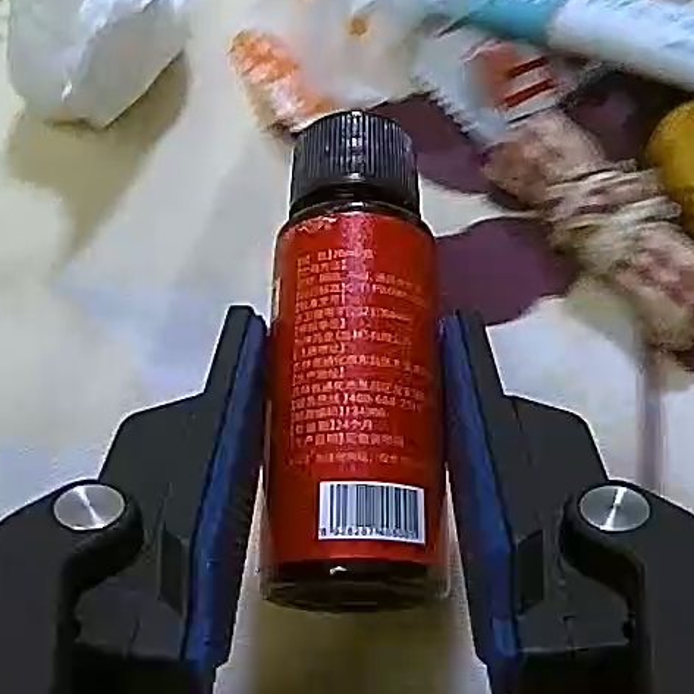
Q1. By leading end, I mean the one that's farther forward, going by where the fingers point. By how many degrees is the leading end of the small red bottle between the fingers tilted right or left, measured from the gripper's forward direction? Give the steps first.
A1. Ends: upper (360, 110); lower (346, 610)
Axis, lower to upper (right, down, forward): x=0.03, y=-0.87, z=0.50
Fingers: x=0.01, y=-0.49, z=0.87
Result: 1 degree right.

